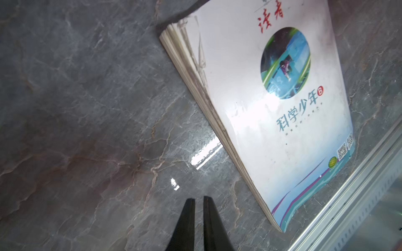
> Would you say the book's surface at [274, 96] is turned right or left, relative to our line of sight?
Right
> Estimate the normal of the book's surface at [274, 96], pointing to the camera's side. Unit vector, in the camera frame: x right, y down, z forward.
(0.33, 0.20, -0.92)
